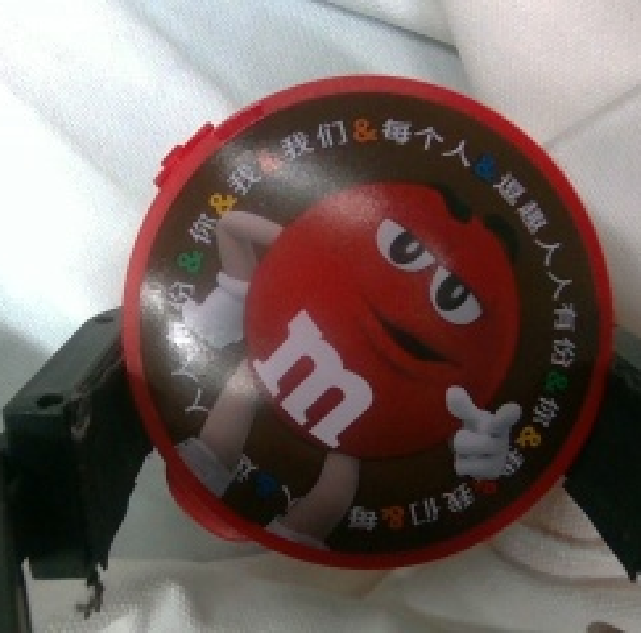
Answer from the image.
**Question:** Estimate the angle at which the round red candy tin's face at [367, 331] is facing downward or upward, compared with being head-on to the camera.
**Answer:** 6° down

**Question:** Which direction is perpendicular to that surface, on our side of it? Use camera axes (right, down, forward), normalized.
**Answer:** x=0.04, y=0.09, z=-1.00

